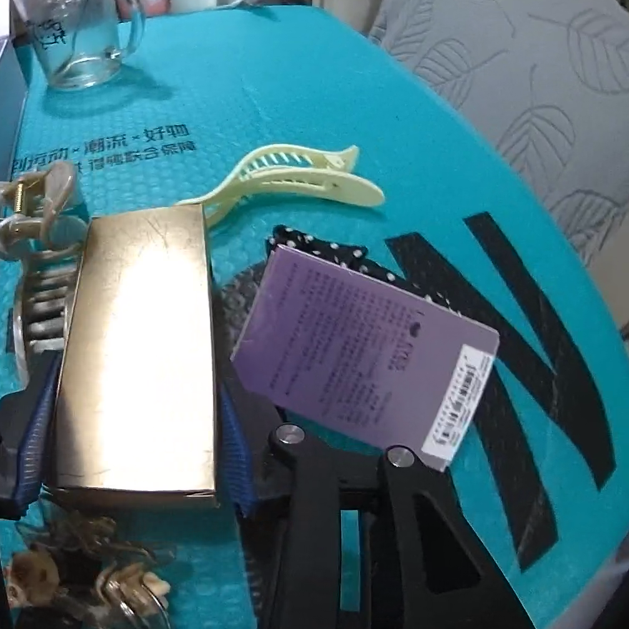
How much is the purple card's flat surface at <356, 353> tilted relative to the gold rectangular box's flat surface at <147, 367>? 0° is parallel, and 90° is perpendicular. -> 32 degrees.
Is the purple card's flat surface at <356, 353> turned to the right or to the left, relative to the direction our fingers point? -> To the left.
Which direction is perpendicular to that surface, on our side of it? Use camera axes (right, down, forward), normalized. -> [0.01, 0.01, -1.00]
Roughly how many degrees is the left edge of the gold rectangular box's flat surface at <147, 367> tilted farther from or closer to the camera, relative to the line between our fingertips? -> Farther from the camera by 13 degrees.
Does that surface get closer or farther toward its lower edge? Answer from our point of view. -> Closer.
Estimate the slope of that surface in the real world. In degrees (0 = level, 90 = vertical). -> 3 degrees.
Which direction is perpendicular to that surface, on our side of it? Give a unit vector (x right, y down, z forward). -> [0.16, -0.50, -0.85]
